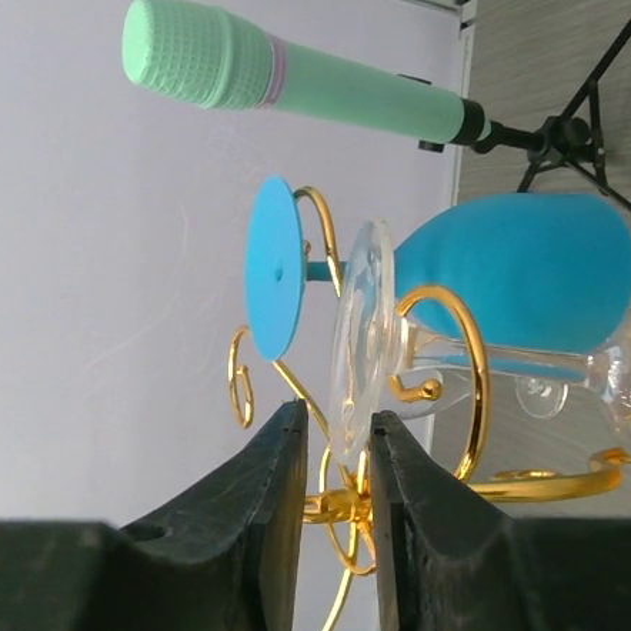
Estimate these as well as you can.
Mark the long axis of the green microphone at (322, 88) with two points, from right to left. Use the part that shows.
(508, 131) and (122, 43)
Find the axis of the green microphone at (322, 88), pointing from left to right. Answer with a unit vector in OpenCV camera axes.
x=0.80, y=-0.05, z=0.59
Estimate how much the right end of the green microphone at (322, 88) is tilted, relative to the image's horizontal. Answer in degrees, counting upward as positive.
-13
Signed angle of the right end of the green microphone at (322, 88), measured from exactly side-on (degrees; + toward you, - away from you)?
-39
